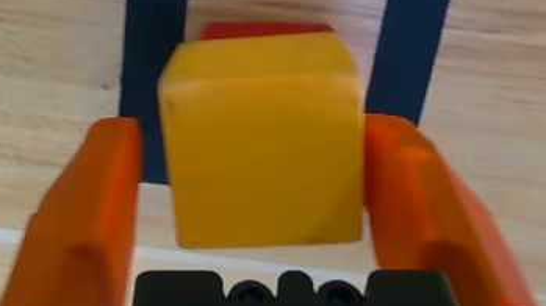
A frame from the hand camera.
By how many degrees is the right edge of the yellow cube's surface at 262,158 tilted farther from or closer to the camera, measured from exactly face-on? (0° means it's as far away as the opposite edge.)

3 deg farther.

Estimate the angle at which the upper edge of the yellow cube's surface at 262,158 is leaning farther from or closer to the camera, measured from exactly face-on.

23 deg closer.

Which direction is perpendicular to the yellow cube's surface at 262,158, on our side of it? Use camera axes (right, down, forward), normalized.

(0.06, 0.39, -0.92)

